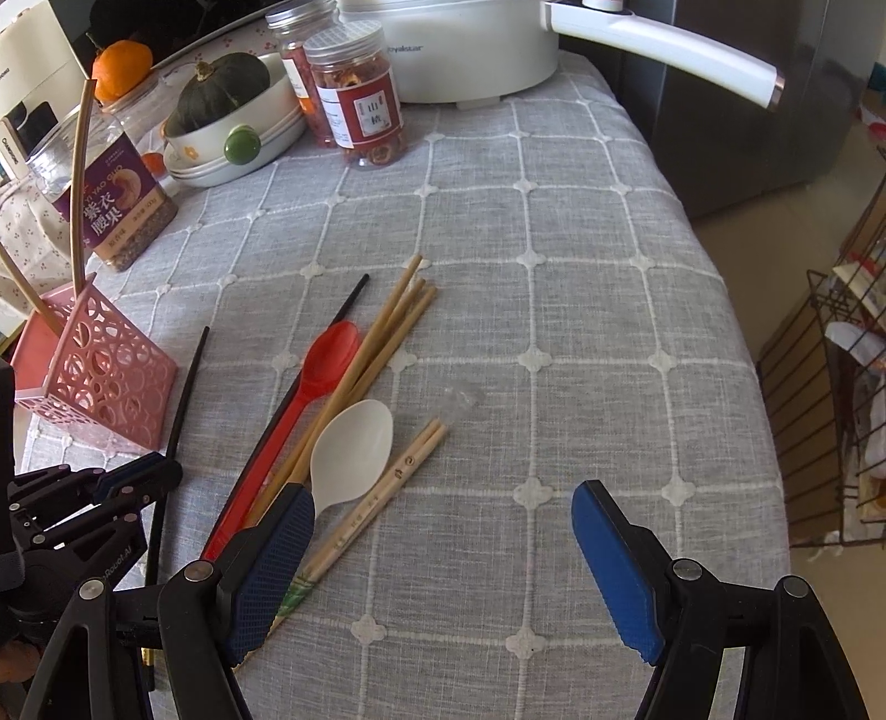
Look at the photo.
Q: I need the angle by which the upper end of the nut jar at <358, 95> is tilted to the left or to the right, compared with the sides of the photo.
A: to the left by 18°
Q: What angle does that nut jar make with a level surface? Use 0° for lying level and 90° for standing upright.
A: 89°
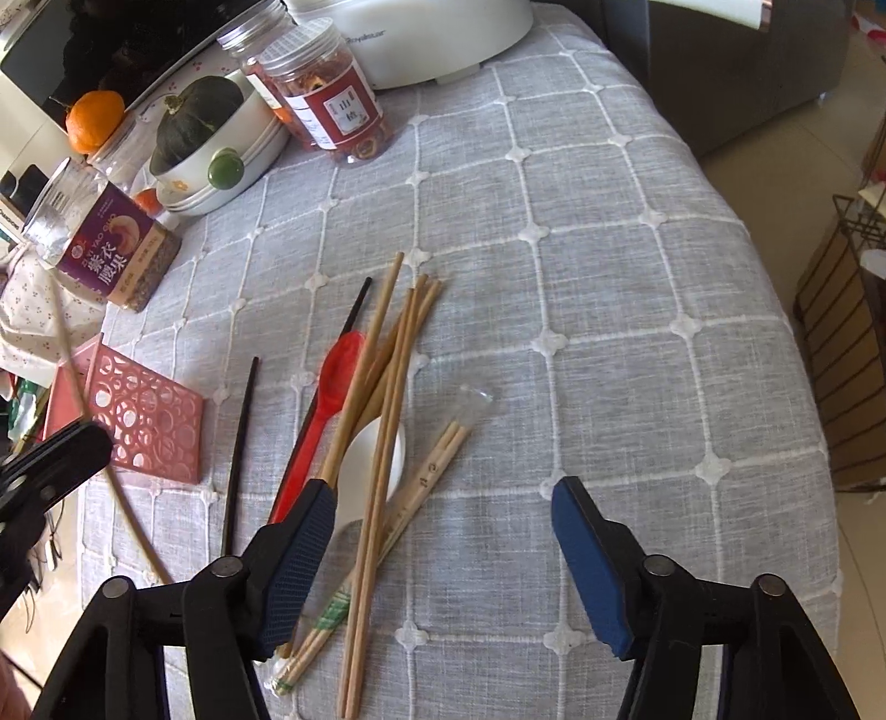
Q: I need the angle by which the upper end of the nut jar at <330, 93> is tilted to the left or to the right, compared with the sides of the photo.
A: to the left by 32°
